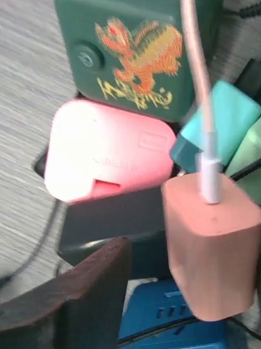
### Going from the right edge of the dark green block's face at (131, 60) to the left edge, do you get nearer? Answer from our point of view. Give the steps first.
Normal (right, down, forward): (-0.40, 0.77, -0.50)
Result: No

